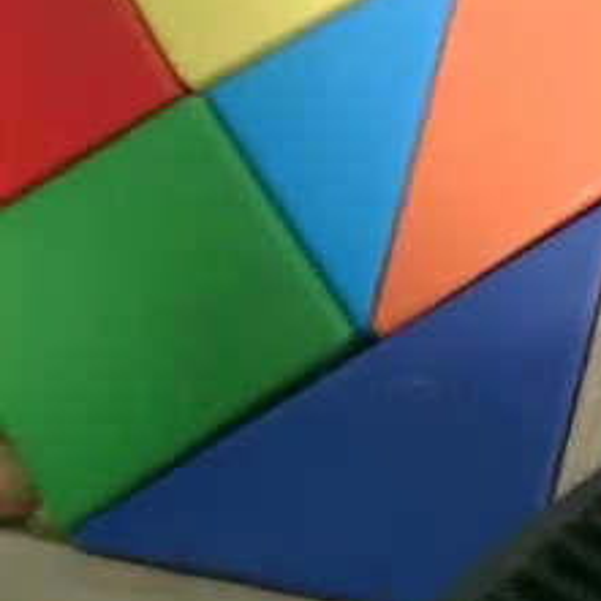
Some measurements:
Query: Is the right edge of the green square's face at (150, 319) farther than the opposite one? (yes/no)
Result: No
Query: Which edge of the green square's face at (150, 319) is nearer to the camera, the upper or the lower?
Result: Lower
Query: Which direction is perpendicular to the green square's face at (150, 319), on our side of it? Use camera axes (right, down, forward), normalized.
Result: (-0.38, -0.14, -0.91)
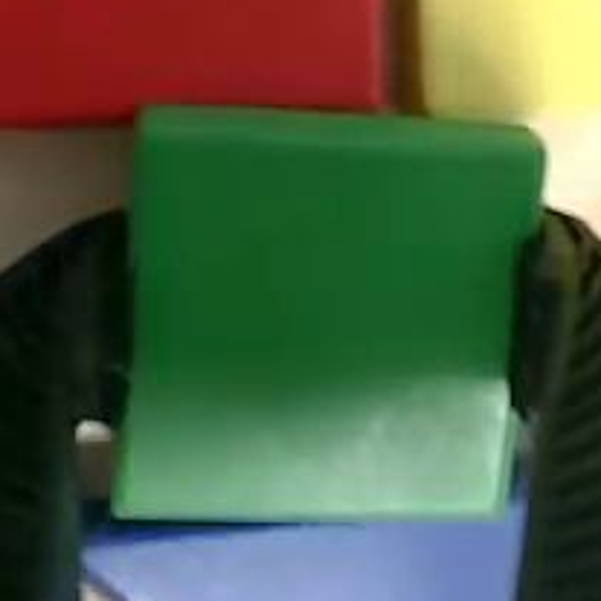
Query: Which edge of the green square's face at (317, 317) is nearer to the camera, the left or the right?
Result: Left
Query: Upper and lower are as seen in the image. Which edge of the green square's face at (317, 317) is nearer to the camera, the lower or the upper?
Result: Upper
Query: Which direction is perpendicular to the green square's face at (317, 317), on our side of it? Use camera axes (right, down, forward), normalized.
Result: (0.13, 0.28, -0.95)
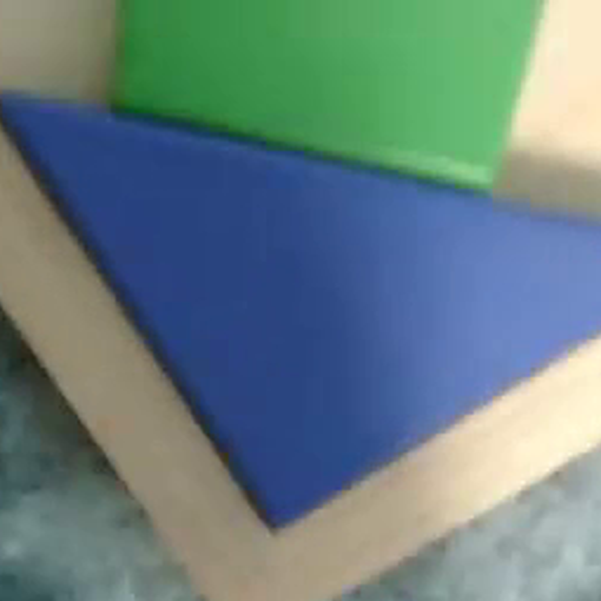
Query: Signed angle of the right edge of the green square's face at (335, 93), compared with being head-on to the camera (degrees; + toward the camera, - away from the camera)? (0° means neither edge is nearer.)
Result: -7
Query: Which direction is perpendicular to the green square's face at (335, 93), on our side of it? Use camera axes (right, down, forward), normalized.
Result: (0.10, 0.18, -0.98)
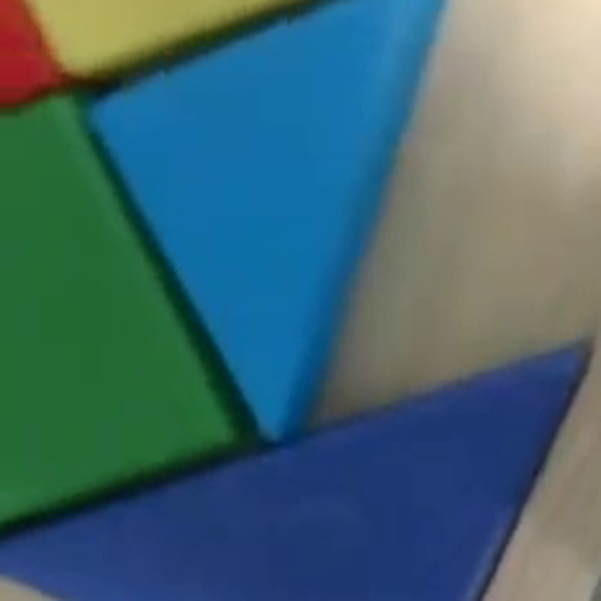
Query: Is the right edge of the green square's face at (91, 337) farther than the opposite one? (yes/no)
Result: No
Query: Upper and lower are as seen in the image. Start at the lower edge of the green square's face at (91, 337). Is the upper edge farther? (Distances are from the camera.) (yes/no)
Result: No
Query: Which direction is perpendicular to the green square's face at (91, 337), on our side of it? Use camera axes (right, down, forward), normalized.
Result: (-0.43, 0.17, -0.89)
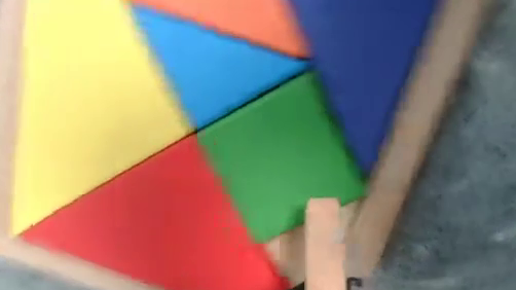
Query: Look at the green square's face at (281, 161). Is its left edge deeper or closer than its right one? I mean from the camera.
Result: Deeper
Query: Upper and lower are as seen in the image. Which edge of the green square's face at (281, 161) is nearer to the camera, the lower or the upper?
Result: Upper
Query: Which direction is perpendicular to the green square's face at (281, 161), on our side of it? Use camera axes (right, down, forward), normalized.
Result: (-0.29, 0.18, -0.94)
